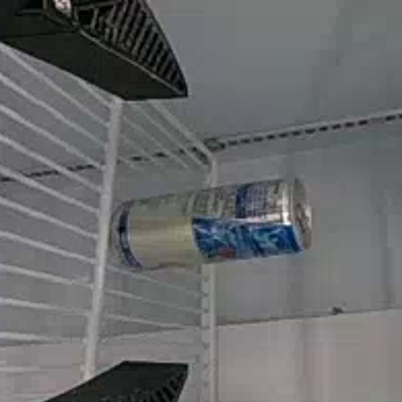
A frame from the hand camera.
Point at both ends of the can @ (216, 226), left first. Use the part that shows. (110, 237) and (311, 217)
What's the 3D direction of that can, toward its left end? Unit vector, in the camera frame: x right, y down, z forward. (-0.90, 0.11, 0.43)
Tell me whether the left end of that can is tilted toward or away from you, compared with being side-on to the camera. Away
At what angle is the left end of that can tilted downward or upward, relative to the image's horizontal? Down by 6°
